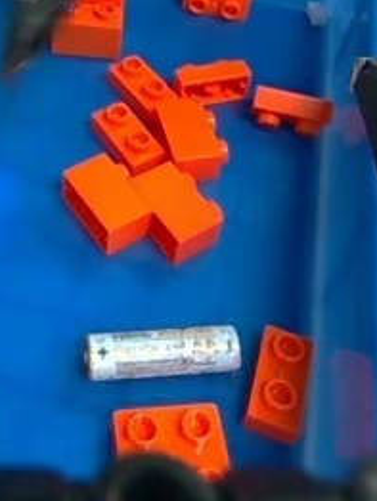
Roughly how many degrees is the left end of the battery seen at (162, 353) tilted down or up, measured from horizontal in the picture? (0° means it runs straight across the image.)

down by 3°

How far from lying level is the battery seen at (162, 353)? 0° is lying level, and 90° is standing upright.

1°

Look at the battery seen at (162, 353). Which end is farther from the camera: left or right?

the right end

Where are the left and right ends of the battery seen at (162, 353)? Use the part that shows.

(85, 358) and (240, 349)

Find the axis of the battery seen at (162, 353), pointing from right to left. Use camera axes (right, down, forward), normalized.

(-0.97, 0.07, -0.23)

